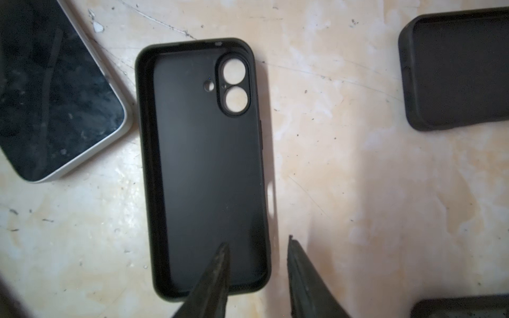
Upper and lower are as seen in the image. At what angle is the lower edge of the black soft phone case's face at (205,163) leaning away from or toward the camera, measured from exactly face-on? 2° away from the camera
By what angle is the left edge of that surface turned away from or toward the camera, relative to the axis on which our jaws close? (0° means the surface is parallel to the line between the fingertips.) 3° toward the camera
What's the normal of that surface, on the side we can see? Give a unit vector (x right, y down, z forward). x=0.04, y=0.02, z=-1.00
